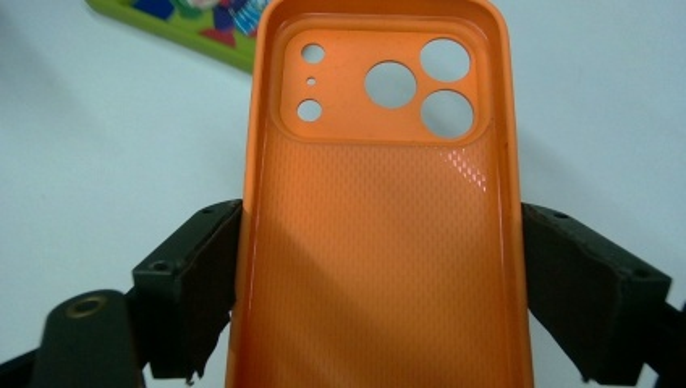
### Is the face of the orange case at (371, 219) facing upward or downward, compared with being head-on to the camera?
up

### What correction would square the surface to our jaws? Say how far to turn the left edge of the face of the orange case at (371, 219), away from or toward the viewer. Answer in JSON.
{"turn": "none", "degrees": 0}

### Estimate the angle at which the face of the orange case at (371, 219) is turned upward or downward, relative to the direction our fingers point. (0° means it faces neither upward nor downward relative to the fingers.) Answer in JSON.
{"direction": "up", "degrees": 33}

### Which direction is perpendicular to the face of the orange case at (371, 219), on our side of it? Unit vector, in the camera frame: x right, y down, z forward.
[0.00, -0.26, -0.97]

